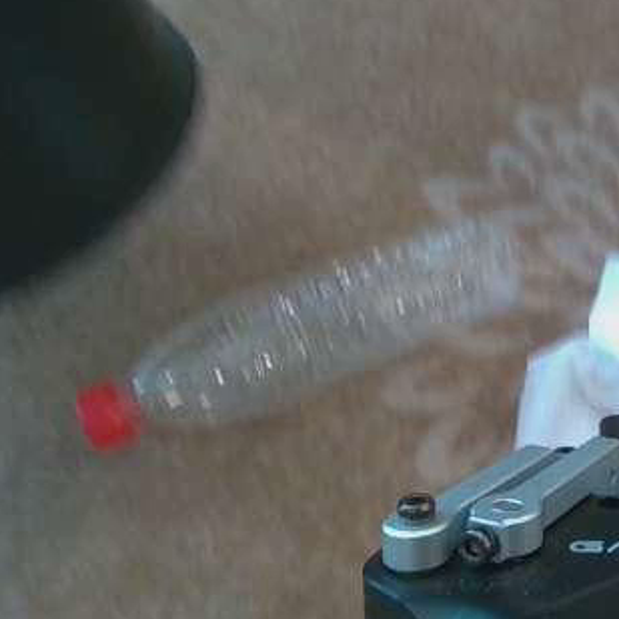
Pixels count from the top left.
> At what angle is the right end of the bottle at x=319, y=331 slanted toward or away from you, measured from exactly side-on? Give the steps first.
Ends: right x=518, y=256; left x=79, y=421
Axis, left to right (right, down, forward): (0.93, -0.35, 0.10)
Result: away by 7°
